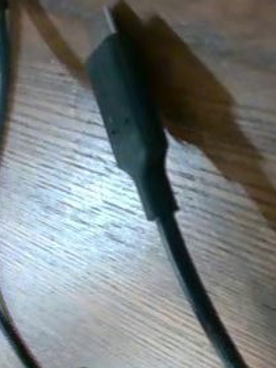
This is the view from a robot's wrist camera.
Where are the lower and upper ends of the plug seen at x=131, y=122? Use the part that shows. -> x=160, y=219 and x=97, y=10
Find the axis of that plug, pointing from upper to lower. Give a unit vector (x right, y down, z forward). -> [0.29, 0.96, -0.05]
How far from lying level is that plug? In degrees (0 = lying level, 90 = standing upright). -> 10 degrees
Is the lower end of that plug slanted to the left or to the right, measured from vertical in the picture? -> right
